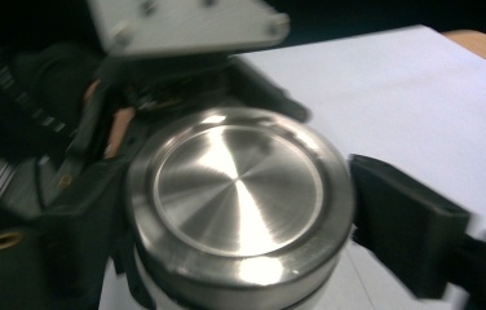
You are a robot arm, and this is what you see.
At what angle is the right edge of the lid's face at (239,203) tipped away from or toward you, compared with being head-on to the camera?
5° away from me

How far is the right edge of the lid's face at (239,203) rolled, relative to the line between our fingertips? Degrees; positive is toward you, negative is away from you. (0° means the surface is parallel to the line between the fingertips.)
0

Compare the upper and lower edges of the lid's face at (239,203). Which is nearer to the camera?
The lower edge

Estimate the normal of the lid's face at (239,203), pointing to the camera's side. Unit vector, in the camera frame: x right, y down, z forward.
x=0.09, y=-0.63, z=-0.77

